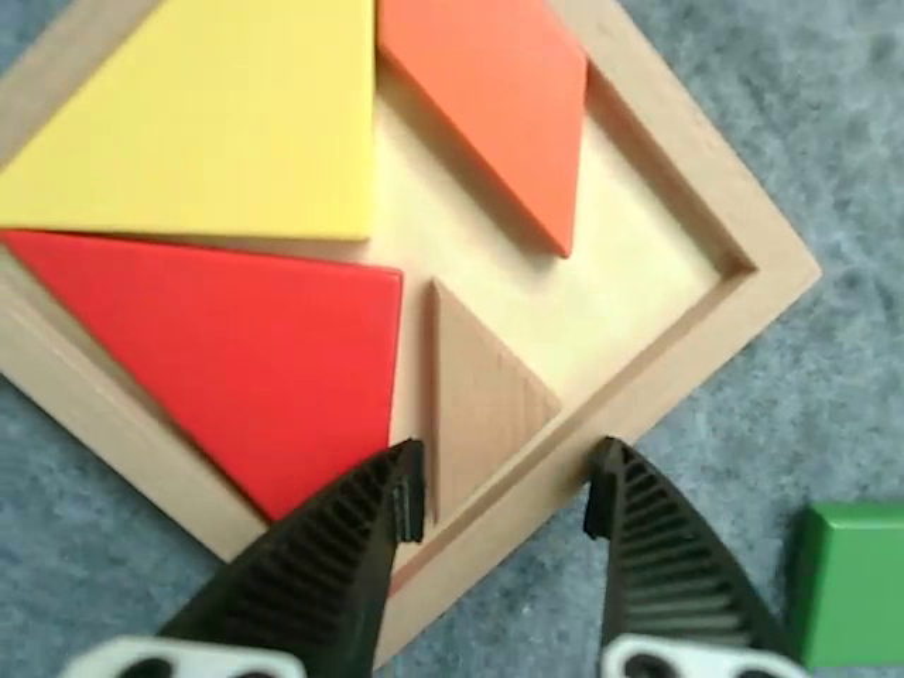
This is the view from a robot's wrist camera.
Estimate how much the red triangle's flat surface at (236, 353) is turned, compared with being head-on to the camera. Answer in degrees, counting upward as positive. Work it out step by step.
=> Normal (right, down, forward): x=0.09, y=0.22, z=-0.97
Result: -14
